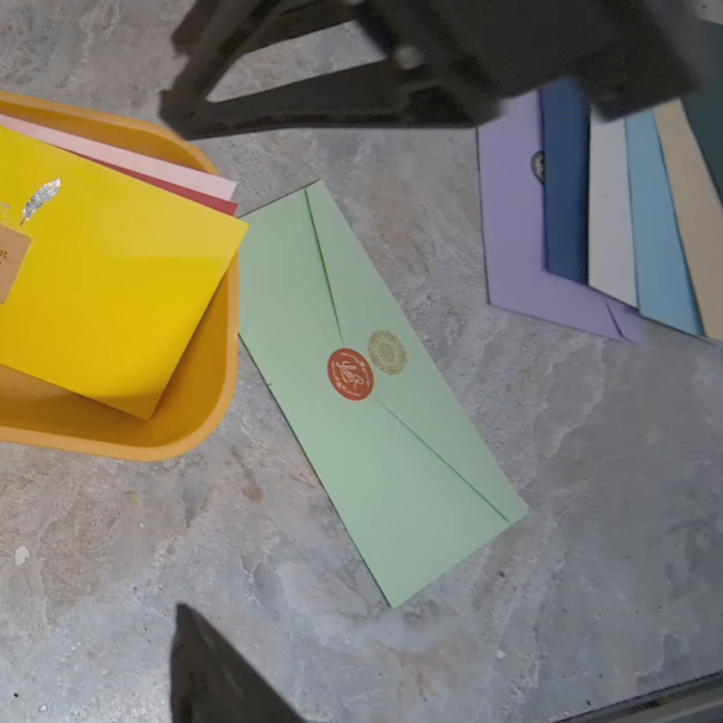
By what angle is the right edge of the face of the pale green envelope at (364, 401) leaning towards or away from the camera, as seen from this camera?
42 degrees away
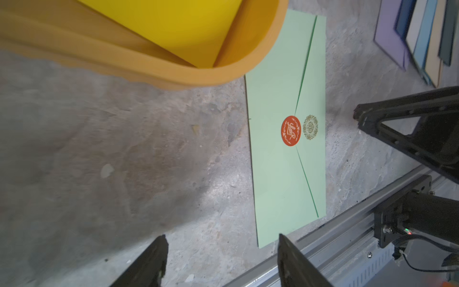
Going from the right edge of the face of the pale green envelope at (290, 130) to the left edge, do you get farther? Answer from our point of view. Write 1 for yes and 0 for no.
0
